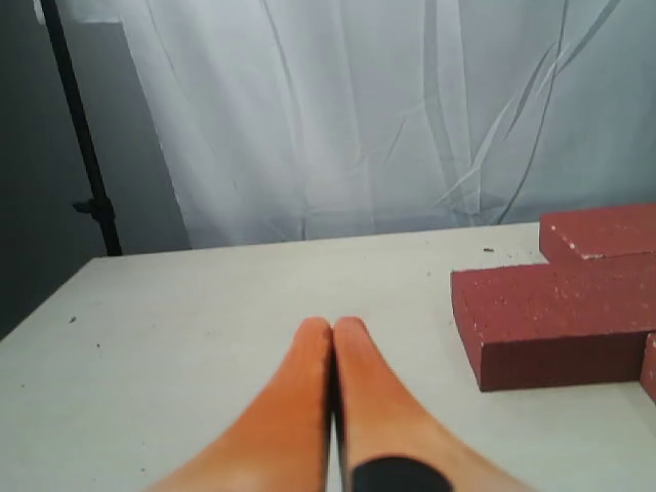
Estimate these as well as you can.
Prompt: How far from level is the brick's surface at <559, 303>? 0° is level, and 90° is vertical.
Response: 1 deg.

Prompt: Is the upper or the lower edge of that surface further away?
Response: The upper edge.

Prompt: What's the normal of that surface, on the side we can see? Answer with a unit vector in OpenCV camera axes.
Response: (-0.12, -0.90, -0.42)

